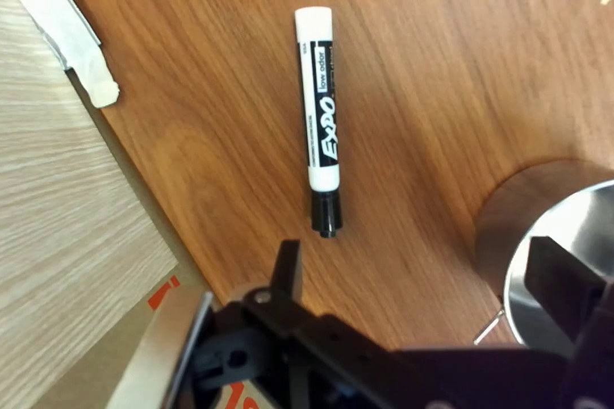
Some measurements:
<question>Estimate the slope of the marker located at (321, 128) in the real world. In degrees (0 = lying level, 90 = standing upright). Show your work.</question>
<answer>Ends: upper (312, 6); lower (329, 237)
Axis, lower to upper (right, down, forward): (-0.08, -0.95, -0.31)
Up: (-0.16, 0.28, -0.95)
Result: 3°</answer>
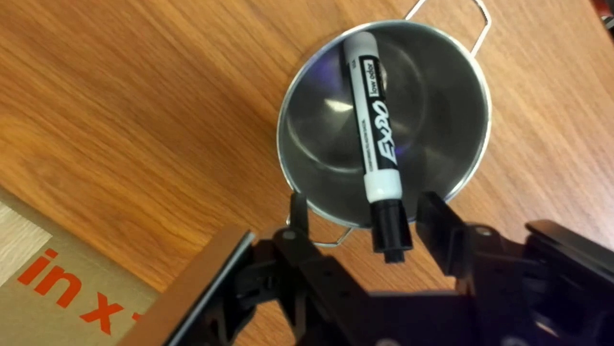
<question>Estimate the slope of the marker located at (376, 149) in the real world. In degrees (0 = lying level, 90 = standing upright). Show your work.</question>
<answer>Ends: upper (358, 32); lower (394, 262)
Axis, lower to upper (right, down, forward): (-0.09, -0.95, 0.29)
Up: (0.06, 0.40, -0.91)
Result: 41°</answer>
